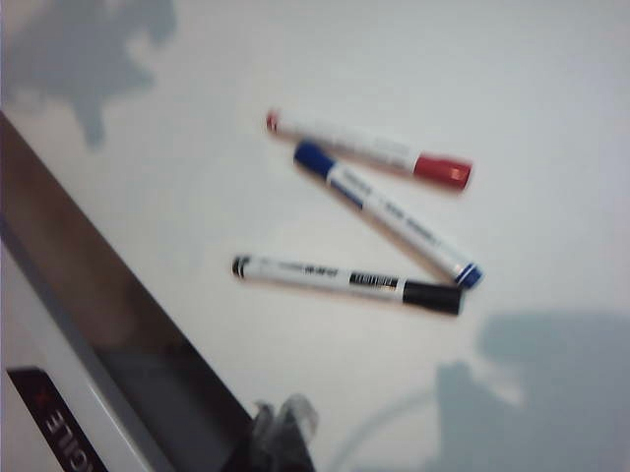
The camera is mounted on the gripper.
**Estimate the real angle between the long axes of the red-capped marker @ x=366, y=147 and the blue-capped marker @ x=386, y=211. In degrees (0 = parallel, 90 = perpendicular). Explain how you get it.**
Ends: right x=468, y=178; left x=266, y=117
Axis, left to right (right, down, forward): (0.85, 0.35, -0.39)
Other ends: right x=478, y=280; left x=298, y=146
Other axis, left to right: (0.70, 0.59, -0.40)
Result: 16 degrees

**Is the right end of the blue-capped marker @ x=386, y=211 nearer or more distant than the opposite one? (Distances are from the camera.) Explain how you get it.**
Ends: right x=478, y=280; left x=298, y=146
Axis, left to right (right, down, forward): (0.70, 0.59, -0.40)
Result: nearer

